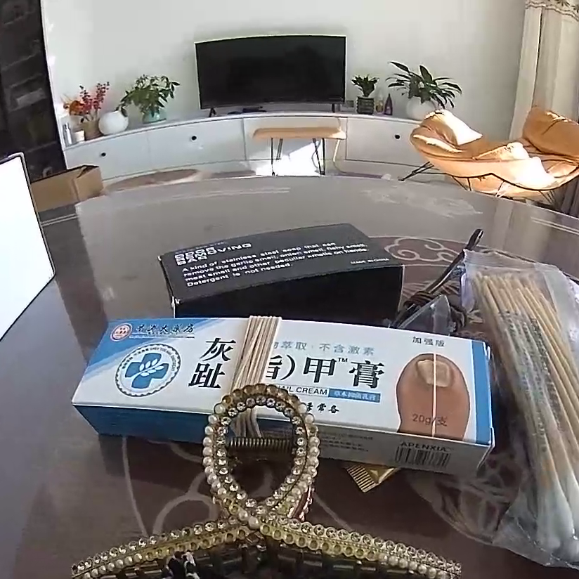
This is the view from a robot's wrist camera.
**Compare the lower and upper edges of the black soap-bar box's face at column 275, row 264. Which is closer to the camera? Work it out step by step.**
Normal (right, down, forward): (-0.02, -0.87, -0.50)
Result: Lower

